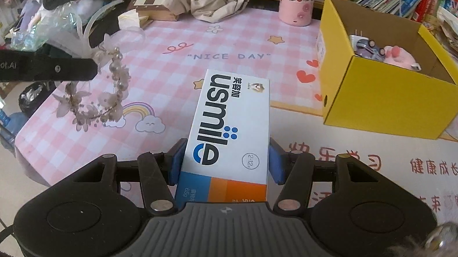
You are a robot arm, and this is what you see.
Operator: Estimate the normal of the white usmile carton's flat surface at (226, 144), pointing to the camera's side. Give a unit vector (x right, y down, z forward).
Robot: (0.09, -0.50, -0.86)
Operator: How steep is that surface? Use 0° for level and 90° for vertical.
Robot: 9 degrees
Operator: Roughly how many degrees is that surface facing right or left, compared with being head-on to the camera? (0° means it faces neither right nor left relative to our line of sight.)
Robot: 5 degrees right
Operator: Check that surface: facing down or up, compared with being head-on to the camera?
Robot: Up
